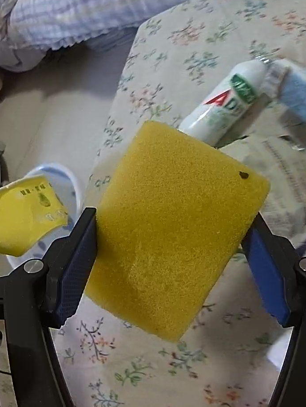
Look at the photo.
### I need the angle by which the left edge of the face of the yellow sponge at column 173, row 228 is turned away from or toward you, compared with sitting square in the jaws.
9° away from me

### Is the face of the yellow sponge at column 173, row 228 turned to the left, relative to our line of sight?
Yep

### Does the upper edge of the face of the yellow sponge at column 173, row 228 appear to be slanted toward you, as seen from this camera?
Yep

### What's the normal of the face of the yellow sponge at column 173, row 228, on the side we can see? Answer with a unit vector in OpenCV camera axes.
[-0.21, 0.08, -0.97]

